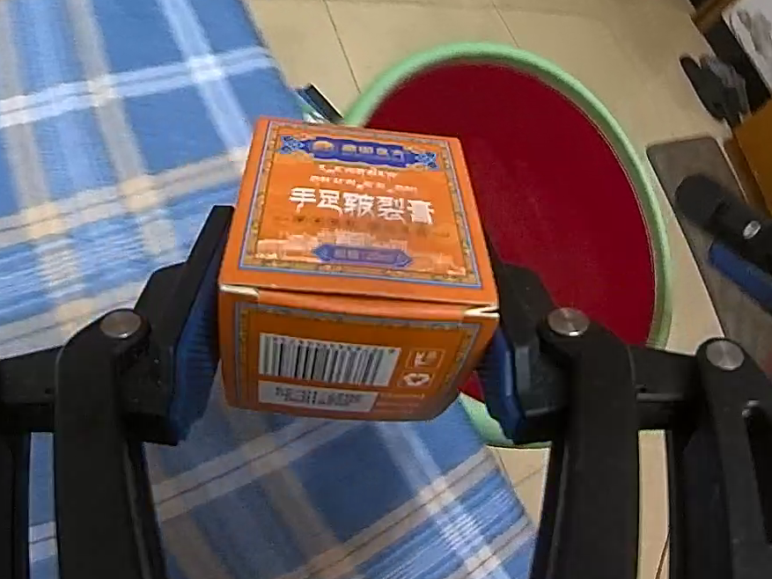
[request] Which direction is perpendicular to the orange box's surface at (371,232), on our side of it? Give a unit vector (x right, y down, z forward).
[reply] x=0.16, y=-0.61, z=-0.78
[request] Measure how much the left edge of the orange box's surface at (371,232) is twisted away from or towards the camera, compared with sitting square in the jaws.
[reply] Towards by 6°.
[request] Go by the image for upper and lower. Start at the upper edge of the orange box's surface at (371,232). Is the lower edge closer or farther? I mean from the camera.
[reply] Closer.
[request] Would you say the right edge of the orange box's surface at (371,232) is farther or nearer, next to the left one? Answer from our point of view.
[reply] Farther.
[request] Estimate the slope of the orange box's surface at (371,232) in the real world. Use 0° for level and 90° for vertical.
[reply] 25°.
